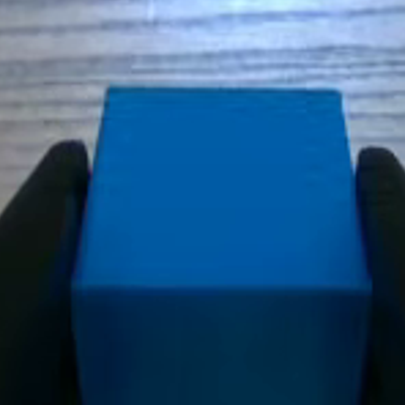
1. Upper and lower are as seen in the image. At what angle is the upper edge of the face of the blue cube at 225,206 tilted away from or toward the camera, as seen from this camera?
41° away
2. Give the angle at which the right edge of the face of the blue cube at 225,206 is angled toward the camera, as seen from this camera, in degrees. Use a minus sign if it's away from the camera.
-2
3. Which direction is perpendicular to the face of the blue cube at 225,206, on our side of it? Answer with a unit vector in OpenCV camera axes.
[0.01, -0.65, -0.76]
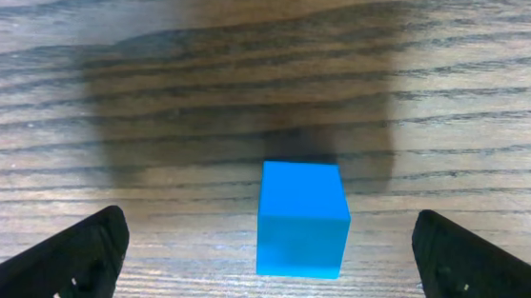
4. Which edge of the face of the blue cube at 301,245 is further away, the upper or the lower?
Lower
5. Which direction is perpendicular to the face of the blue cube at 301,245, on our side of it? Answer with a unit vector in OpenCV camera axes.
[-0.02, 0.48, -0.88]
